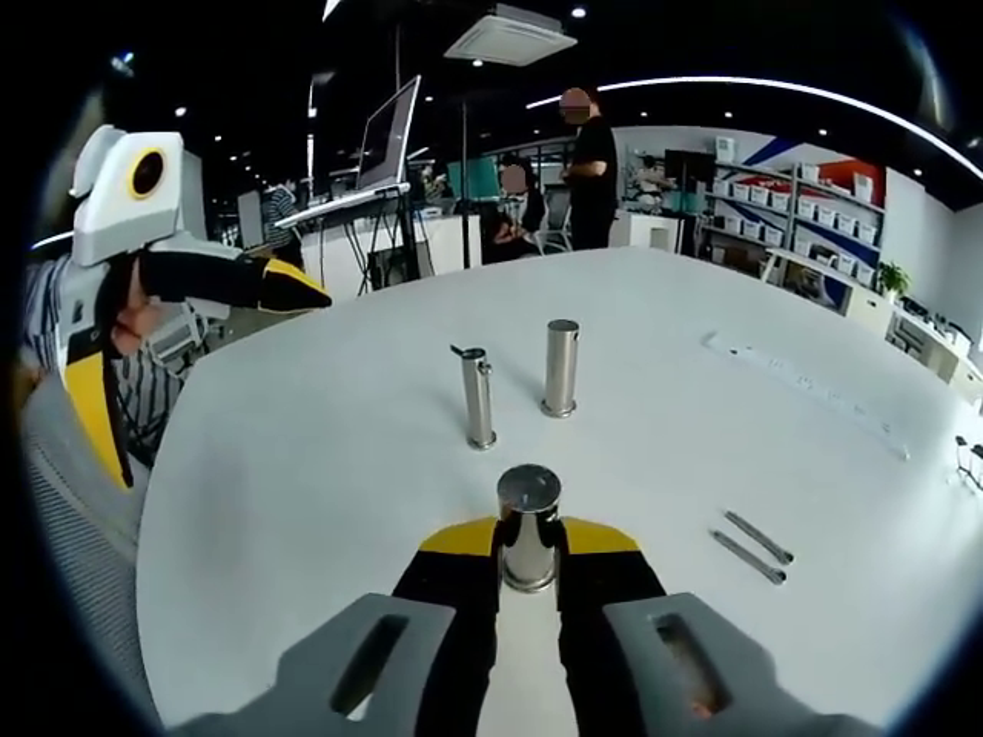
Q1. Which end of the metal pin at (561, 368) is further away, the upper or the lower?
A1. lower

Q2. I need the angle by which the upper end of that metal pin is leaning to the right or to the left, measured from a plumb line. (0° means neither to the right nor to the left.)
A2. 0°

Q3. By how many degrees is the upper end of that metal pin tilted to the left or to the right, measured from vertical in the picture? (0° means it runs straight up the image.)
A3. right by 5°

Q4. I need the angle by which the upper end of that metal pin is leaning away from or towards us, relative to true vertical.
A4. away by 1°

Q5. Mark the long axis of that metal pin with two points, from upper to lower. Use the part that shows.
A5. (565, 319) and (557, 417)

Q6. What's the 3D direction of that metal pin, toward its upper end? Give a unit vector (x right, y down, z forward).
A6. [-0.04, -0.86, -0.50]

